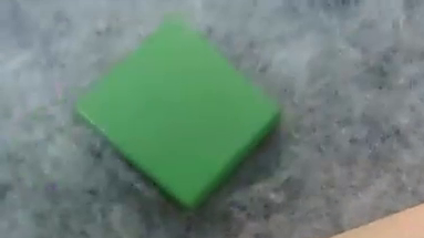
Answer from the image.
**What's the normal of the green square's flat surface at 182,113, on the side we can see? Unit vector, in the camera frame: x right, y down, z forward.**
[-0.07, -0.37, -0.93]

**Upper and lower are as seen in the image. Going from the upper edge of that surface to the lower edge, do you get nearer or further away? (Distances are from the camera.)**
Nearer

